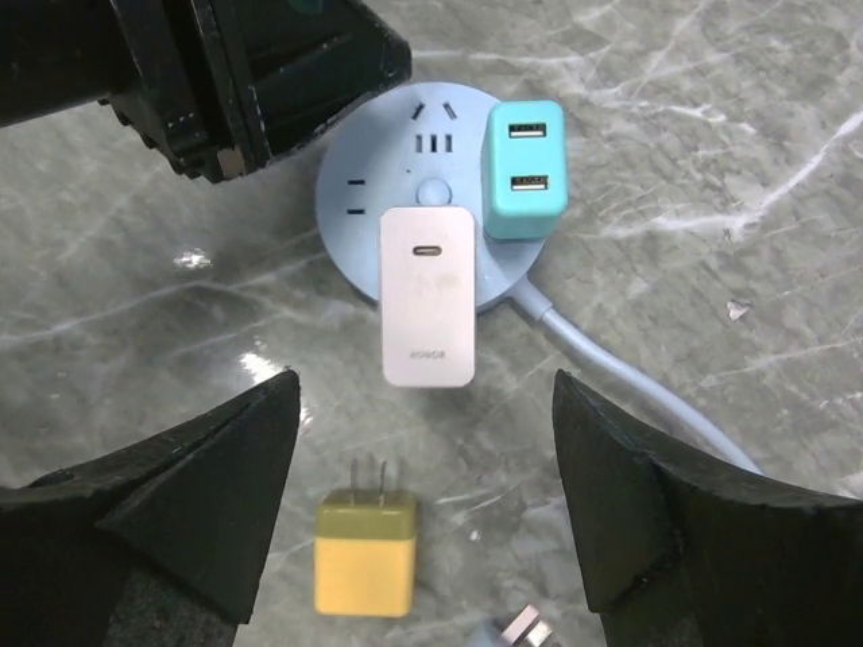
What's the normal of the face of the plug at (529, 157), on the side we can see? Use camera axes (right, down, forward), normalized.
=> (-0.07, -0.03, -1.00)
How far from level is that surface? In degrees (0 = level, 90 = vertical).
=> 2°
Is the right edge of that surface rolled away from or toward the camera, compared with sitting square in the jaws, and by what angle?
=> Toward the camera by 2°
